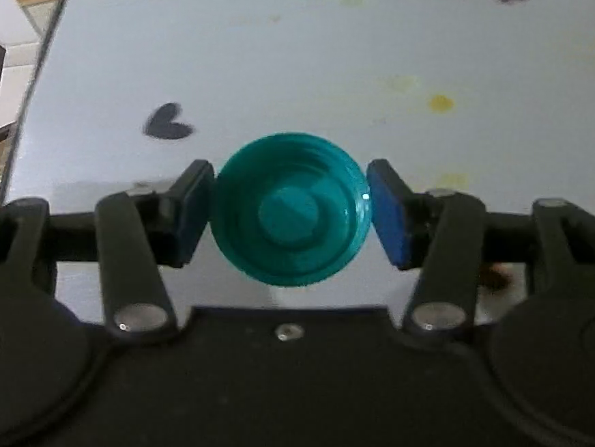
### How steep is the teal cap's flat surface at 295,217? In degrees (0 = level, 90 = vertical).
17 degrees

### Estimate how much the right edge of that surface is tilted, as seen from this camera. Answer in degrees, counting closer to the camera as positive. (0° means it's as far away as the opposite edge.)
0

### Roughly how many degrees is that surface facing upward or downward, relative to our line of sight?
7 degrees upward

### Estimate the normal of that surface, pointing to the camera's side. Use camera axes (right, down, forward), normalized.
(0.01, -0.11, -0.99)

